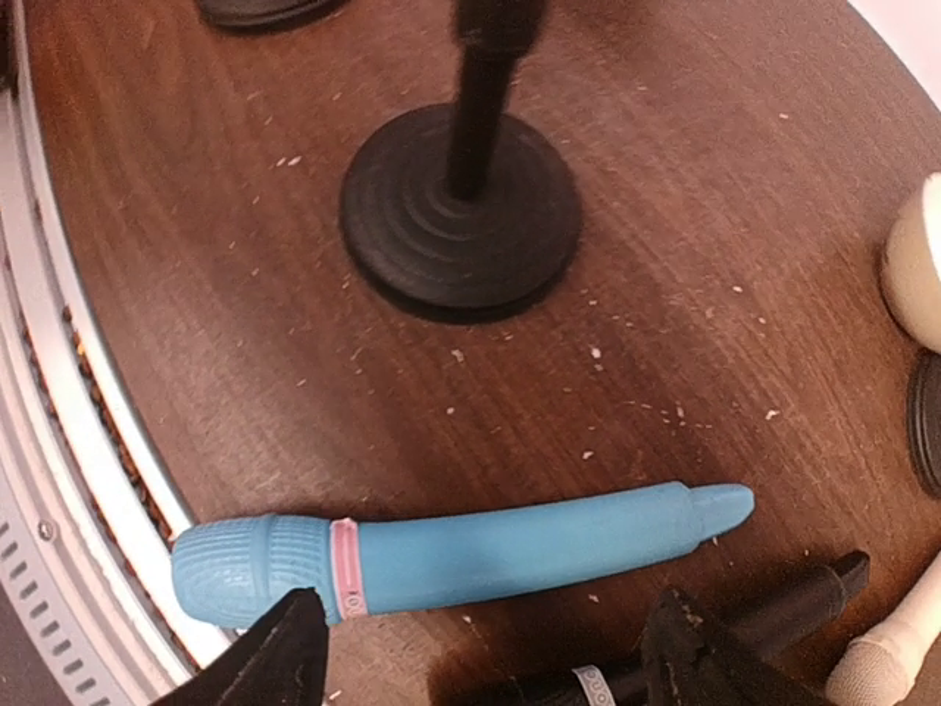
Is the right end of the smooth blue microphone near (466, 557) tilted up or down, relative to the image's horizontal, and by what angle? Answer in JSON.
{"direction": "up", "degrees": 7}
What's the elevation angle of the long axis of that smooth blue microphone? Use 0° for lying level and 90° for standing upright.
6 degrees
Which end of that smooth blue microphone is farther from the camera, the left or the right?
the right end
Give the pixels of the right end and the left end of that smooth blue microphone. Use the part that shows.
(753, 498) and (173, 570)
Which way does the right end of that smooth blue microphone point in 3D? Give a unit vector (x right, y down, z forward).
[0.97, -0.04, 0.22]
